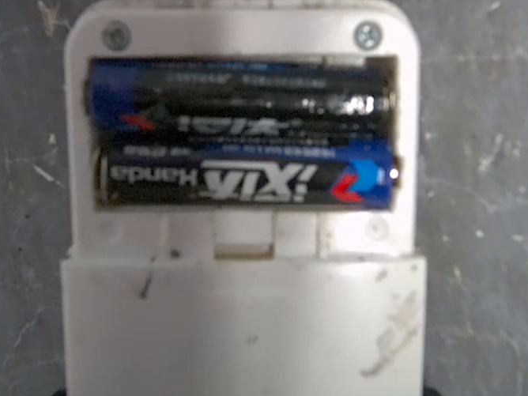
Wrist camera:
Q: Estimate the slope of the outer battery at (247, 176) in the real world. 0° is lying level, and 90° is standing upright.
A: 15 deg.
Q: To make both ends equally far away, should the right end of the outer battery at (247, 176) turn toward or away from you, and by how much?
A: Turn it away from me by 2 deg.
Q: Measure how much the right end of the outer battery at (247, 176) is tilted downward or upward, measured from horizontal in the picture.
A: 0 deg.
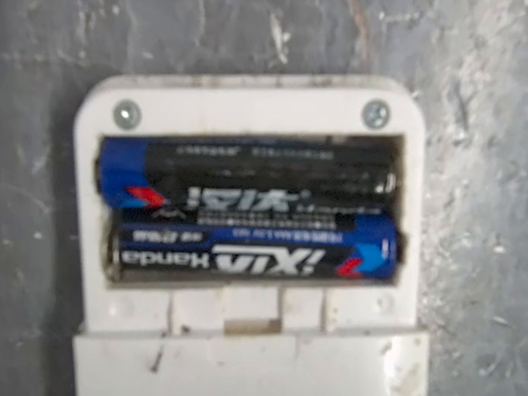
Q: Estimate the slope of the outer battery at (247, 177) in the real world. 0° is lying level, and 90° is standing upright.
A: 2 deg.
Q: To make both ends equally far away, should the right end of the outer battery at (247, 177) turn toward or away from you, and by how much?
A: Turn it toward me by 3 deg.
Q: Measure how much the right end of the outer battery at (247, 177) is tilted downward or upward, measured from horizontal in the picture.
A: 0 deg.
